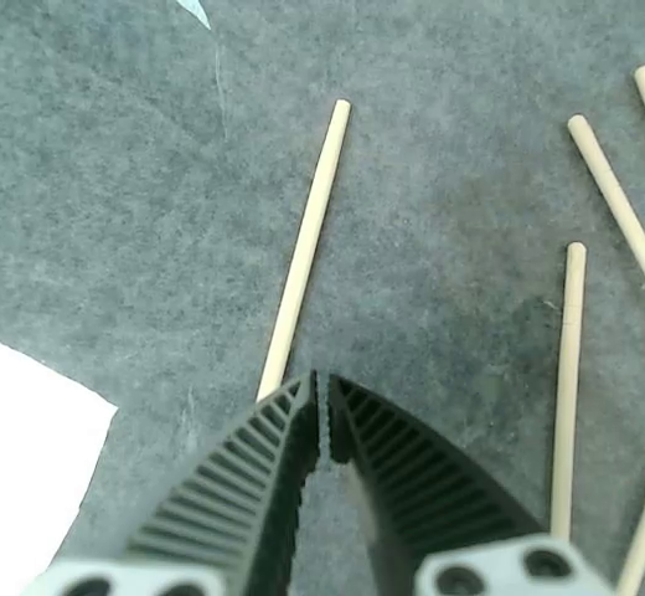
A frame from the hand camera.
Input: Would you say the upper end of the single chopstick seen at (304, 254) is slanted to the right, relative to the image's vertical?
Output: yes
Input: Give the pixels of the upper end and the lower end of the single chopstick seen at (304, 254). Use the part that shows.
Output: (344, 100) and (264, 403)
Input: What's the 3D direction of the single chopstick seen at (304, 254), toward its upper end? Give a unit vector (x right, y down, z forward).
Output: (0.25, -0.97, 0.05)
